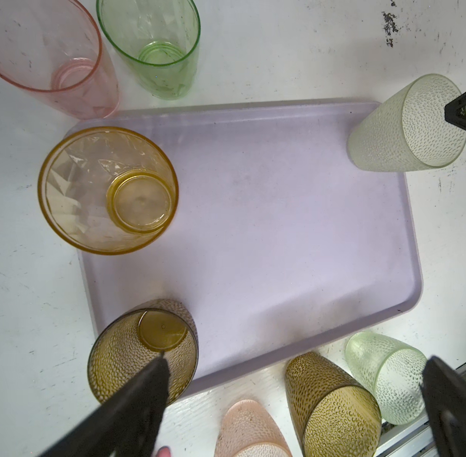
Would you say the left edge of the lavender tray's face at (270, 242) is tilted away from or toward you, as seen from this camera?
toward
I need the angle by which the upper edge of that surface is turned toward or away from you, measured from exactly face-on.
2° toward
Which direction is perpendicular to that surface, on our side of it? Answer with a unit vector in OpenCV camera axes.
x=0.08, y=-0.01, z=-1.00
